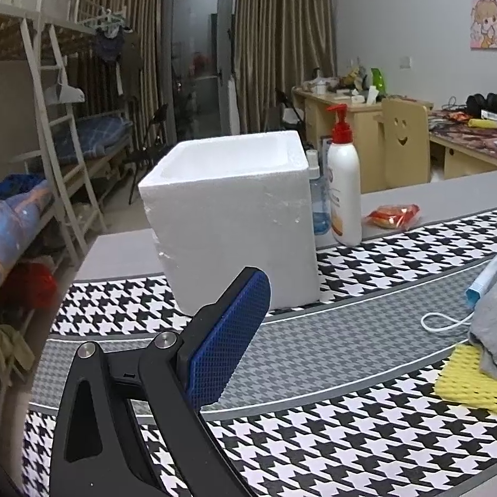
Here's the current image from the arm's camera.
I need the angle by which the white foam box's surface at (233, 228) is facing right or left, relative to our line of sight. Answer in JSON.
{"direction": "left", "degrees": 6}

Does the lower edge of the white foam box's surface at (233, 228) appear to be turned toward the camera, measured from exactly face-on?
No

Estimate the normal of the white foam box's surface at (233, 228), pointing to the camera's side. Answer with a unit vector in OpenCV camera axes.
x=-0.04, y=0.52, z=-0.85

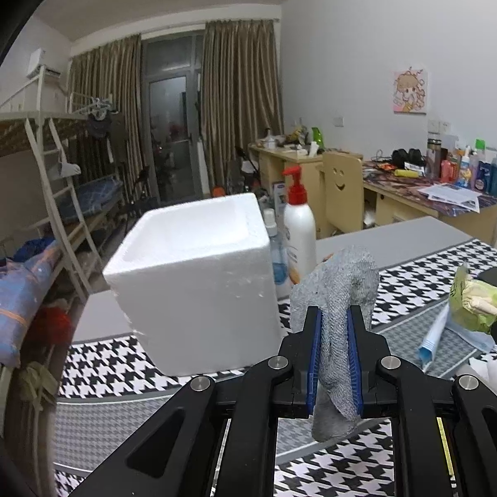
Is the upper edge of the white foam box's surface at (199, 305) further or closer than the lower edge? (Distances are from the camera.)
Closer

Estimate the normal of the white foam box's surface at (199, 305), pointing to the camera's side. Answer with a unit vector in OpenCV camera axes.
x=0.08, y=0.45, z=-0.89

